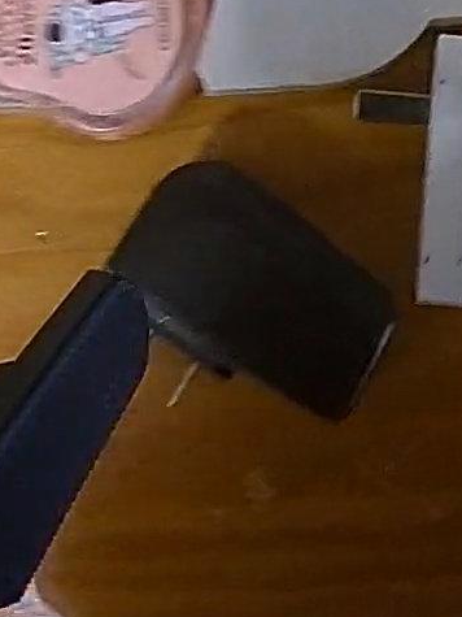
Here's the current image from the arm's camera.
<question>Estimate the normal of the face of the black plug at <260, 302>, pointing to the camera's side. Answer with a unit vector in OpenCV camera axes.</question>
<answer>[-0.12, 0.16, -0.98]</answer>
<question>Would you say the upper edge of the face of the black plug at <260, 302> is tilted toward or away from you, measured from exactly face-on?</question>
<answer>toward</answer>
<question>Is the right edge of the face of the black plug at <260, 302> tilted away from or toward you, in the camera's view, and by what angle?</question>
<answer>toward by 5°</answer>
